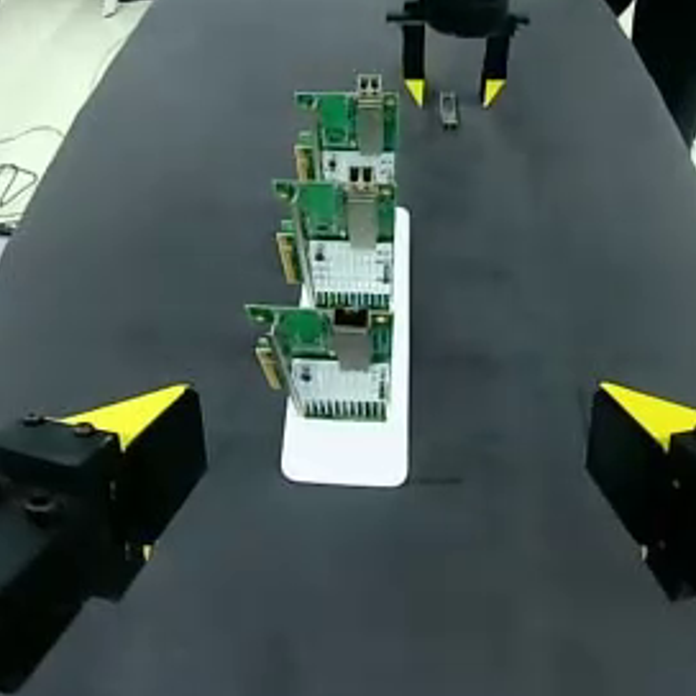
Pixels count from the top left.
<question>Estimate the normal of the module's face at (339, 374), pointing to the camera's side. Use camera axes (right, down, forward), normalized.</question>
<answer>[-0.07, 0.89, -0.45]</answer>
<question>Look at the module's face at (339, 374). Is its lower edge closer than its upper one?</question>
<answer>no</answer>
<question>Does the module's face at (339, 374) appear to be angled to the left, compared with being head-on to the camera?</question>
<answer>yes</answer>
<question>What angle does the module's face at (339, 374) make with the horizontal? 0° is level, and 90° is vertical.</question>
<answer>89 degrees</answer>
